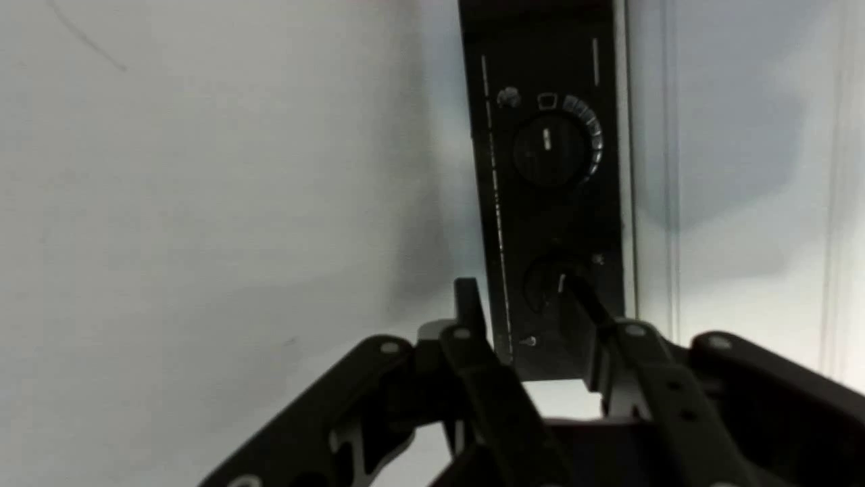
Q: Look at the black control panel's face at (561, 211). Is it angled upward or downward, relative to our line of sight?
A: down
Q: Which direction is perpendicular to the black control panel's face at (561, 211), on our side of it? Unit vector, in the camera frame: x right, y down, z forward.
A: [-0.13, 0.22, -0.97]
